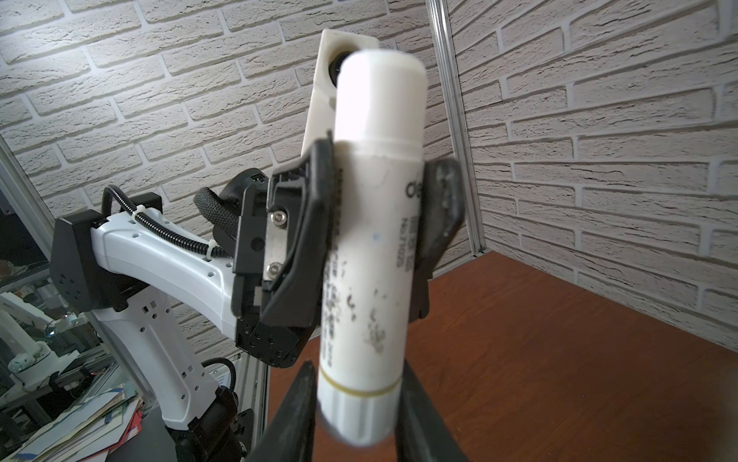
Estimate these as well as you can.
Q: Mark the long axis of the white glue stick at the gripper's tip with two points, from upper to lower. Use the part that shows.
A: (383, 50) and (356, 445)
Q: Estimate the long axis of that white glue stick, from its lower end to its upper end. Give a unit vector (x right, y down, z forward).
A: (0.07, -0.98, -0.16)
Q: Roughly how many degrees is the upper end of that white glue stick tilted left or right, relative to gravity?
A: Right by 22°
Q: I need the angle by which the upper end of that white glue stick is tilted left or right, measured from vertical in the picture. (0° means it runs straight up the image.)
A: Right by 4°
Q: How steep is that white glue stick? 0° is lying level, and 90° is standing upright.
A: 67°
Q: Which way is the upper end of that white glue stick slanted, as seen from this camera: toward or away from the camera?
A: Toward the camera
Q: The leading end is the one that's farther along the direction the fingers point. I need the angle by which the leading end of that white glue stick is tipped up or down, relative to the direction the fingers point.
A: Up by 72°
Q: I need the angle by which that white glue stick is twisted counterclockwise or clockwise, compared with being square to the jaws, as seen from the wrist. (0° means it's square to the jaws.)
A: Clockwise by 4°
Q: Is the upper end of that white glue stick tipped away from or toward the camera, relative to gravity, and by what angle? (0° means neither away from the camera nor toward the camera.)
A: Away from the camera by 8°
